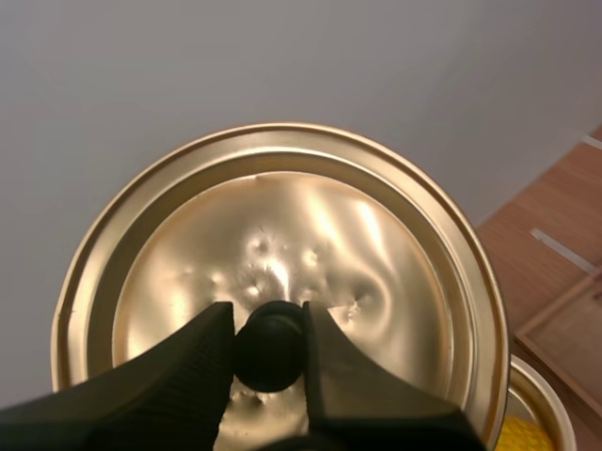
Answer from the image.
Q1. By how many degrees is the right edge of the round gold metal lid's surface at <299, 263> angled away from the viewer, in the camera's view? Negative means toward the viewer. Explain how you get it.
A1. Normal (right, down, forward): (-0.07, -0.14, -0.99)
Result: -4

